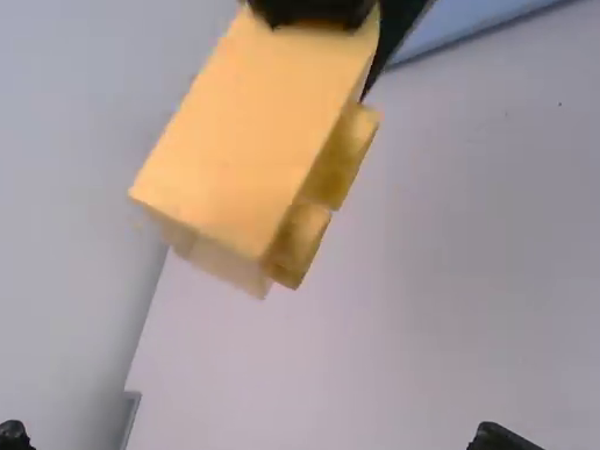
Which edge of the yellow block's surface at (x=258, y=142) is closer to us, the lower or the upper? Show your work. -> Normal (right, down, forward): x=0.09, y=-0.30, z=-0.95
Result: the lower edge
